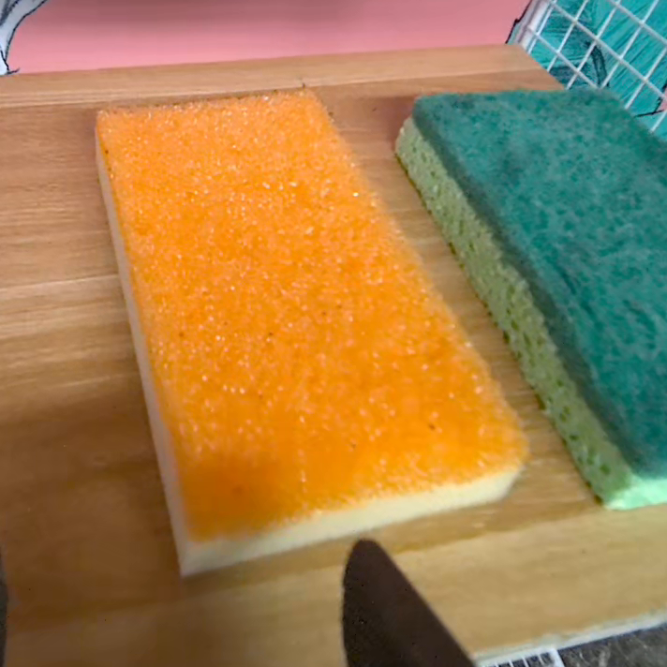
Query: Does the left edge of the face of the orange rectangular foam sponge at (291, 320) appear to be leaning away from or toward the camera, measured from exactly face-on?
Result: Toward.
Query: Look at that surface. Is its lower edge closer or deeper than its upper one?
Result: Closer.
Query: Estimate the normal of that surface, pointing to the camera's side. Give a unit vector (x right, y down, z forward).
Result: x=0.23, y=-0.57, z=-0.79
